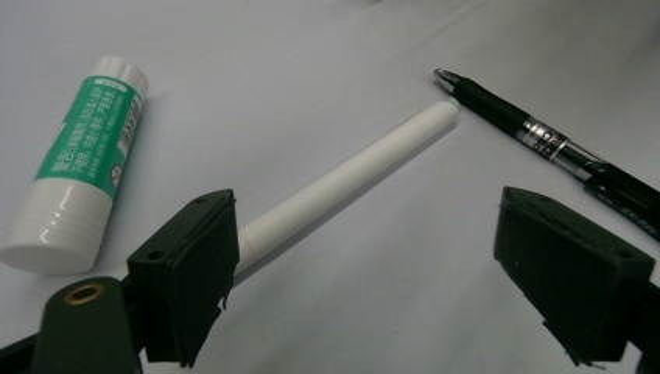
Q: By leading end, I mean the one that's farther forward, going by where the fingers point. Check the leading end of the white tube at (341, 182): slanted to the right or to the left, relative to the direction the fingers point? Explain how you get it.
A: Ends: right (458, 103); left (227, 259)
Axis, left to right (right, down, forward): [0.77, -0.52, 0.37]
Fingers: [0.00, -0.30, 0.95]
Result: right
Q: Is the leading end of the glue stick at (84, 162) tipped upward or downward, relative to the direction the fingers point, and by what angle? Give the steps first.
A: Ends: upper (127, 61); lower (38, 273)
Axis, lower to upper (right, down, forward): [-0.08, -0.82, 0.56]
Fingers: [0.00, -0.30, 0.95]
Result: 38° up
